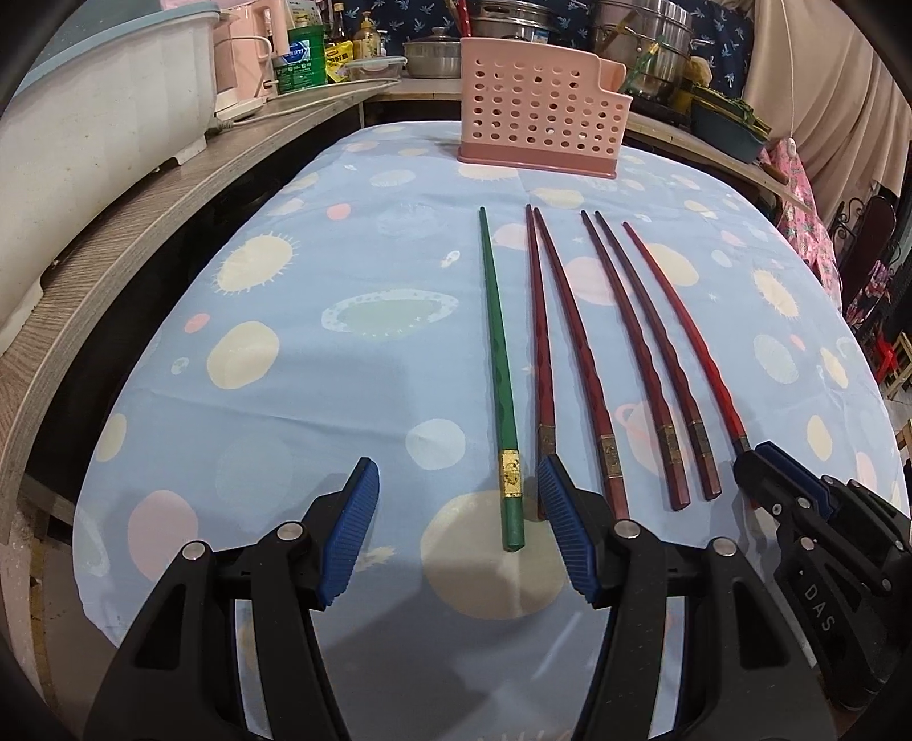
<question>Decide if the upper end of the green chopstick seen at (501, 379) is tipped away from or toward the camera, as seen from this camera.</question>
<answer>Away.</answer>
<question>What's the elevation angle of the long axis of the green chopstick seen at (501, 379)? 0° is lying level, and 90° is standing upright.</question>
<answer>1 deg.</answer>
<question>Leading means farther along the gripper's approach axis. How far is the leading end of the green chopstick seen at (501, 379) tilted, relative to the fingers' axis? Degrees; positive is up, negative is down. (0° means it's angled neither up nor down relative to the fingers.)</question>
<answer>38</answer>
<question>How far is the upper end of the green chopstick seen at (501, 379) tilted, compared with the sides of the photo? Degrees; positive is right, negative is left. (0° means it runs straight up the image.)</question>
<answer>-6</answer>
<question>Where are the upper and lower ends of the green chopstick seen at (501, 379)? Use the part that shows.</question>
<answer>(481, 207) and (515, 551)</answer>
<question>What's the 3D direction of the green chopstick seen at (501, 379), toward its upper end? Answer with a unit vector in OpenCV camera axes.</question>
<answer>(0.00, -0.80, 0.60)</answer>
